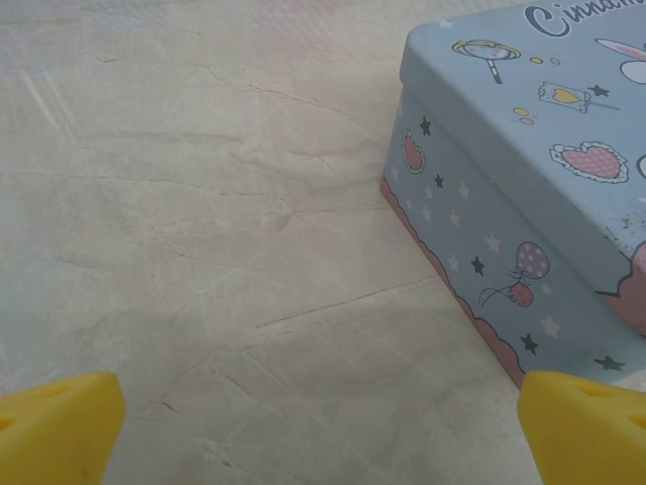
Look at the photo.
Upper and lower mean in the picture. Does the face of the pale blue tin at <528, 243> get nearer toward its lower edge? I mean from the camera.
no

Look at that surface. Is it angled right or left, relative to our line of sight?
left

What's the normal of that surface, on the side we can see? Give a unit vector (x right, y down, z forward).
x=-0.91, y=0.33, z=-0.25

